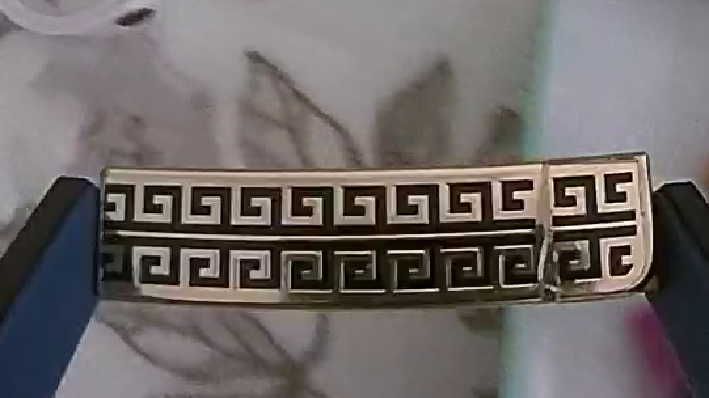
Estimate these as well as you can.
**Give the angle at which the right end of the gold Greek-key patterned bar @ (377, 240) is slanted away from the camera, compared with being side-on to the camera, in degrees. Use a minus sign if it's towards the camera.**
-6

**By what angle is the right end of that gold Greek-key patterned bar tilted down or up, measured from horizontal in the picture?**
Up by 1 degree.

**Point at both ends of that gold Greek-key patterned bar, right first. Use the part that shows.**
(653, 223) and (100, 235)

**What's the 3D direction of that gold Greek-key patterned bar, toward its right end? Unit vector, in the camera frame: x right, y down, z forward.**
x=0.99, y=-0.02, z=-0.12

